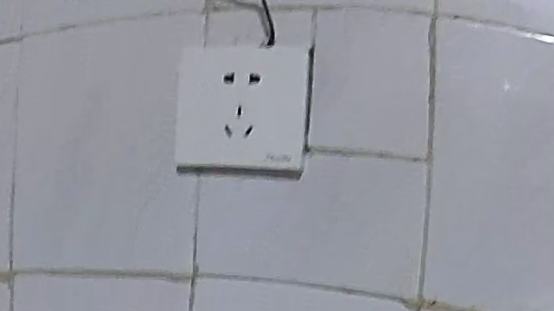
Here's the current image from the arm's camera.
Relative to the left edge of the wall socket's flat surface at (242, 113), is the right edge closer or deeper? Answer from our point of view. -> closer
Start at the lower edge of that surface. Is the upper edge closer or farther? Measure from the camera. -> farther
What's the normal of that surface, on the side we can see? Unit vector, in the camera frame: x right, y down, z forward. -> [-0.26, -0.20, -0.94]
